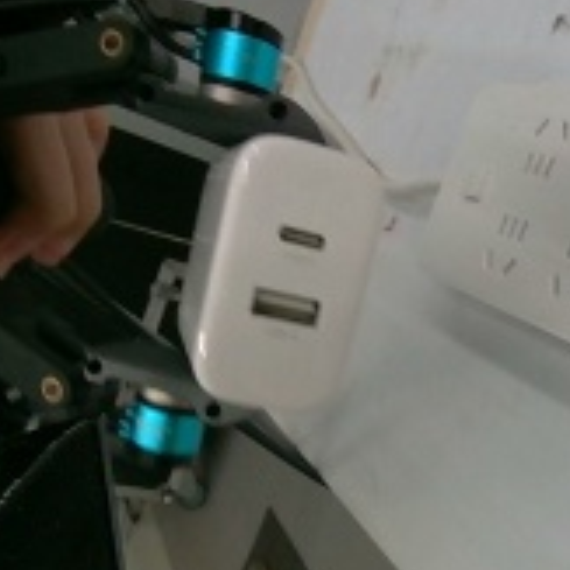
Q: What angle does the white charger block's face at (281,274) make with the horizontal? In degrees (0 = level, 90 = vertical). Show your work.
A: Normal (right, down, forward): [0.08, 0.09, -0.99]
Up: [-0.88, -0.27, -0.40]
Result: 73 degrees
